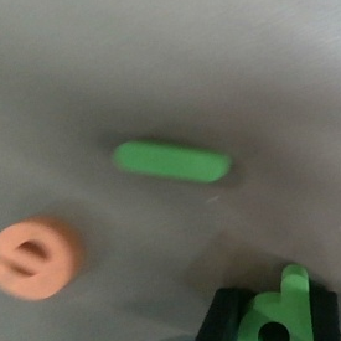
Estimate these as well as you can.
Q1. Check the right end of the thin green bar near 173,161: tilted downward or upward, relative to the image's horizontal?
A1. Downward.

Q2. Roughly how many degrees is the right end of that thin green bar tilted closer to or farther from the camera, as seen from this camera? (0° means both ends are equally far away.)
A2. Closer to the camera by 16°.

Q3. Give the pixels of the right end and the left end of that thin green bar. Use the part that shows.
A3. 230,170 and 113,153

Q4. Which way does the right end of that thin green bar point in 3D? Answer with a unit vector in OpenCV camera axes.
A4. x=0.95, y=0.15, z=-0.28

